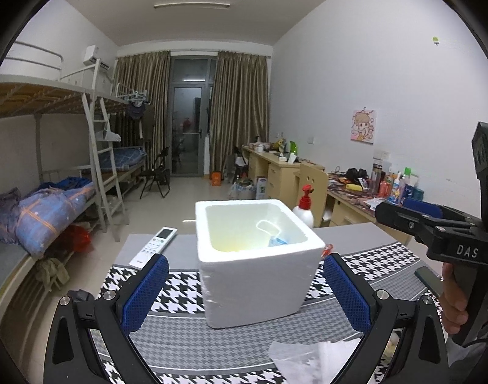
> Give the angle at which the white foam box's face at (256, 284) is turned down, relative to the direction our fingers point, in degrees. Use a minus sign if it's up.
7
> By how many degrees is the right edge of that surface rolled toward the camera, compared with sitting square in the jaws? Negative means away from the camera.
-14
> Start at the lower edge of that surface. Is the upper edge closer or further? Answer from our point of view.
closer
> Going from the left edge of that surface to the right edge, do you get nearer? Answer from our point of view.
no
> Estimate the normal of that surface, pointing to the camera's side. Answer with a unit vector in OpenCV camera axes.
(0.25, 0.33, -0.91)
